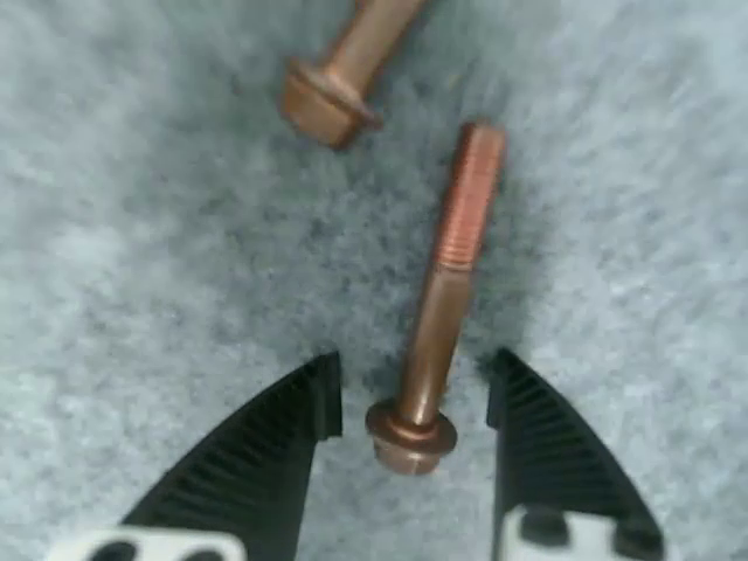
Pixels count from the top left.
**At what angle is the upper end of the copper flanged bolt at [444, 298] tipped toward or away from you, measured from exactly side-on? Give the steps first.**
Ends: upper [488, 125]; lower [401, 473]
Axis, lower to upper (right, down, forward): [0.19, -0.94, -0.28]
Result: Toward by 19°

